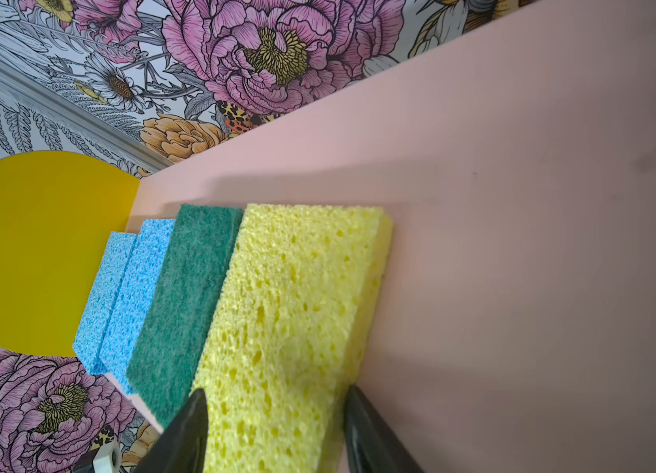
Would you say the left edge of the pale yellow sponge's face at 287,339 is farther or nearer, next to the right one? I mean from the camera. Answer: farther
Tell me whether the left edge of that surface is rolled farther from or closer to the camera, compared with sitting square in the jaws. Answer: farther from the camera
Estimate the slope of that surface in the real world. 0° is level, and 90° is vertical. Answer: 4 deg
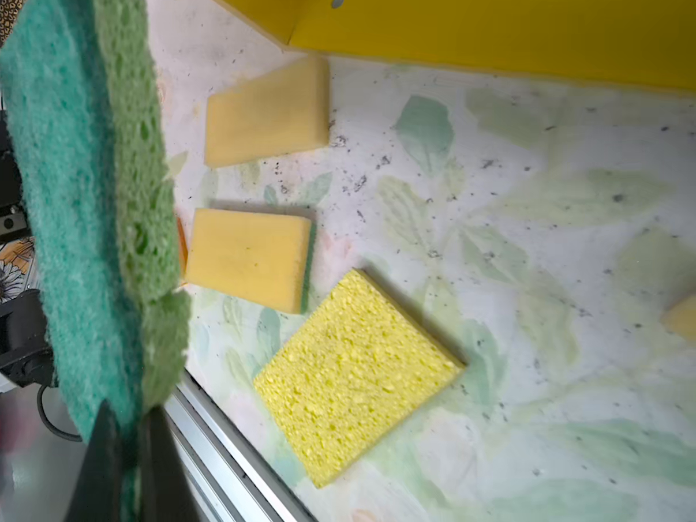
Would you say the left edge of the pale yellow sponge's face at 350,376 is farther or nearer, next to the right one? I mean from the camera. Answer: farther
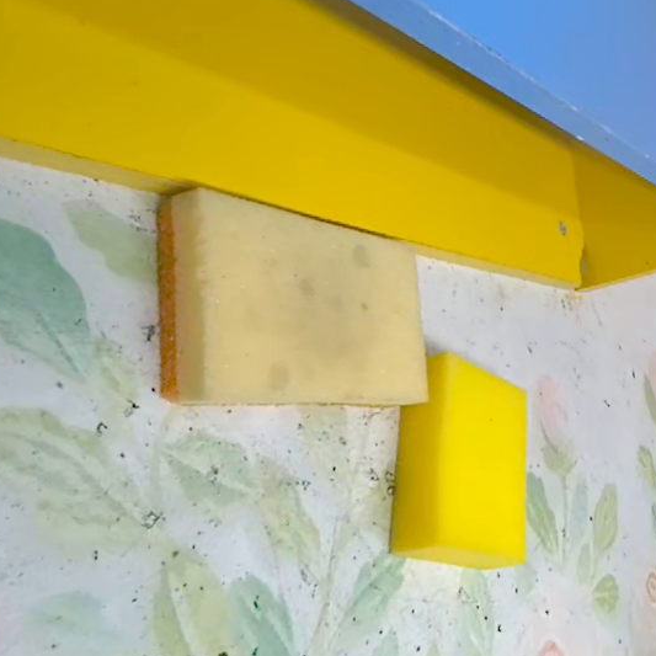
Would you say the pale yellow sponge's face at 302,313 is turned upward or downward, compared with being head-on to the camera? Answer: upward
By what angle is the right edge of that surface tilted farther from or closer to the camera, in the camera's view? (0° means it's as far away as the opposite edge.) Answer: 45 deg farther from the camera
